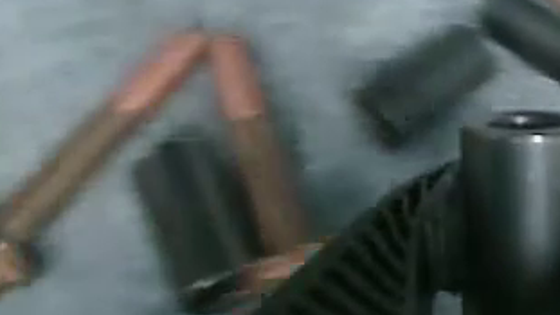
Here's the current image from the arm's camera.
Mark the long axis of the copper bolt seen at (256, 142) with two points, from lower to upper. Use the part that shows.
(289, 251) and (222, 34)

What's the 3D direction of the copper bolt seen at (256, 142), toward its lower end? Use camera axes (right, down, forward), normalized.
[0.27, 0.83, -0.48]

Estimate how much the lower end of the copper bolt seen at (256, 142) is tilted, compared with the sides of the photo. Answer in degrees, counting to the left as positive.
-17

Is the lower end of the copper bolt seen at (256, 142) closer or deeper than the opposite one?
Closer.

